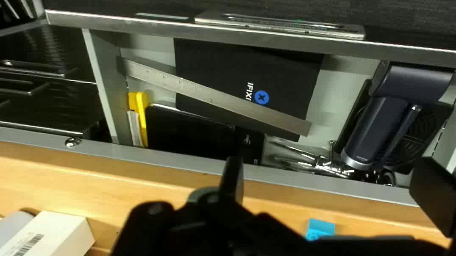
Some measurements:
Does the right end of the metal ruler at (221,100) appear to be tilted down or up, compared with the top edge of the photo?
down

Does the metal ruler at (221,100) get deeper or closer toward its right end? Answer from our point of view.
closer

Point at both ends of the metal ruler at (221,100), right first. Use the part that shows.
(309,131) and (120,64)

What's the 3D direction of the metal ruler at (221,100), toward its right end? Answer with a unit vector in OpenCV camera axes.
x=0.89, y=0.33, z=-0.32

